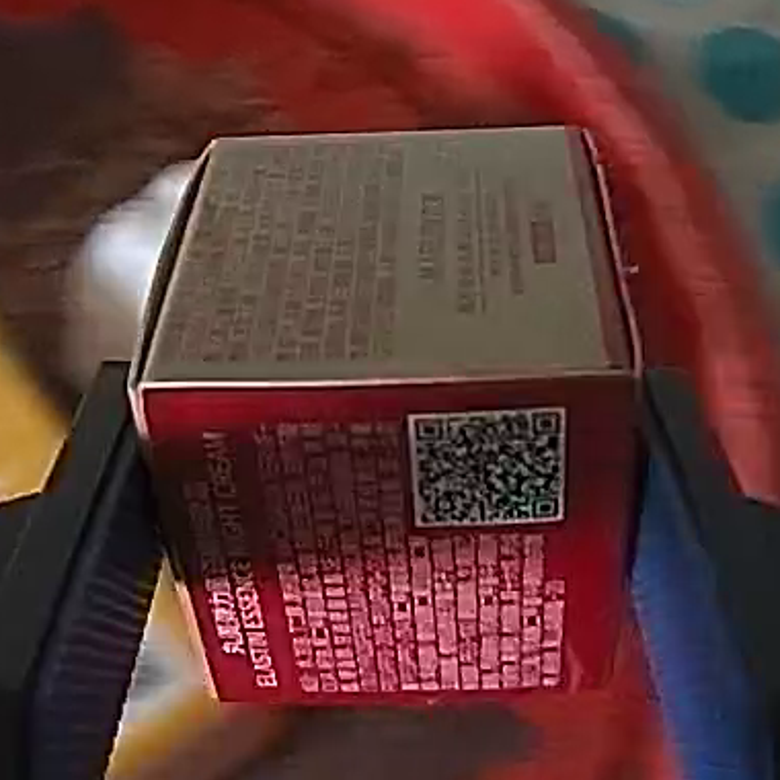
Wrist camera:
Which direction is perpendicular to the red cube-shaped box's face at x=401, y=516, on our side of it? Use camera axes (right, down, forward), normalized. x=-0.02, y=0.61, z=-0.80
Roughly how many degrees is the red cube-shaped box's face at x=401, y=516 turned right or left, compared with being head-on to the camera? 1 degree left
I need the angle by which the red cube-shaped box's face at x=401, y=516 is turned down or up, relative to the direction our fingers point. 8 degrees down
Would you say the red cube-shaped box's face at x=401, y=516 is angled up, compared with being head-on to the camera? No
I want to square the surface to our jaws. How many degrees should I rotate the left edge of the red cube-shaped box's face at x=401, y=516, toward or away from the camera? Turn it 2 degrees toward the camera
